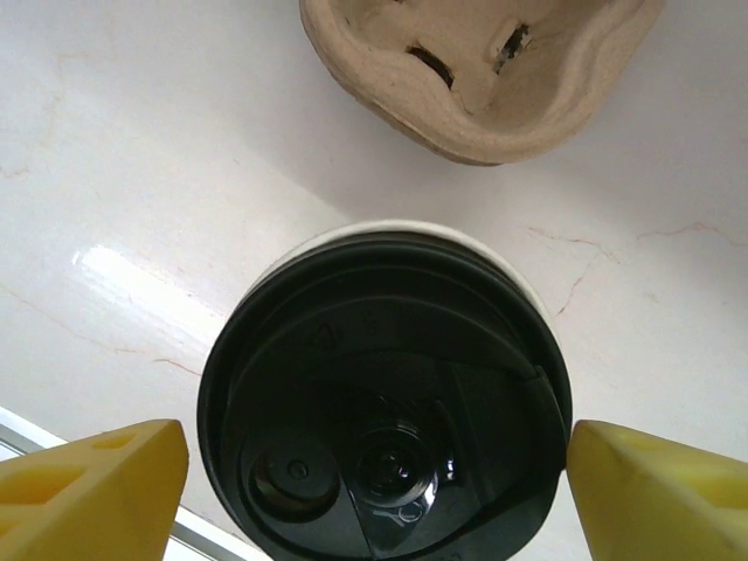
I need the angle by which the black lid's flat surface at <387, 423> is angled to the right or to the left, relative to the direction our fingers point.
left by 1°

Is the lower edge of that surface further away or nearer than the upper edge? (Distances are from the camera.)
further away

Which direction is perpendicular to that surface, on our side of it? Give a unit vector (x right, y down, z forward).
(-0.01, 0.18, -0.98)

